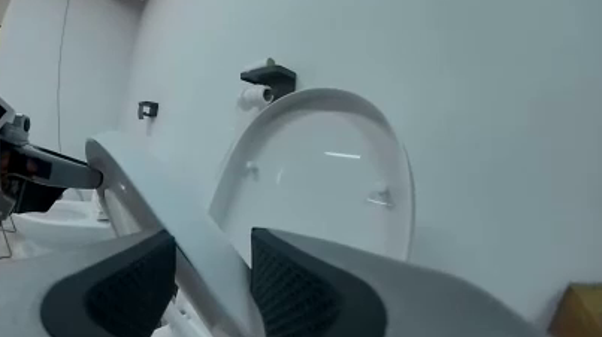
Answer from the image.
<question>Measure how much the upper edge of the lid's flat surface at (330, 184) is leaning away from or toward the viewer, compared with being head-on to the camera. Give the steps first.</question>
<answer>Normal (right, down, forward): (-0.45, -0.16, -0.88)
Result: away from the viewer by 6°</answer>
